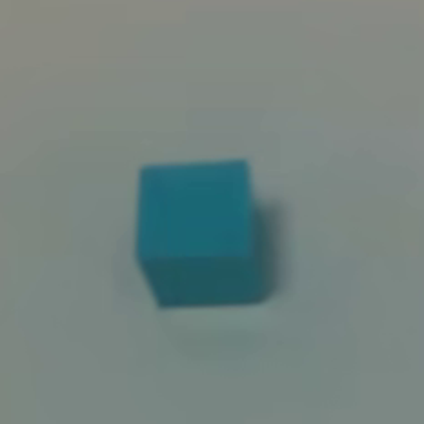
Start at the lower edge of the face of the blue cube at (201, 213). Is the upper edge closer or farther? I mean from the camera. farther
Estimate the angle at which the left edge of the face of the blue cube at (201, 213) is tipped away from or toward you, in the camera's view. away from me by 10°
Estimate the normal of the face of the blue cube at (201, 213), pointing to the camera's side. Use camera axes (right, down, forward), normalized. x=-0.13, y=-0.53, z=-0.84
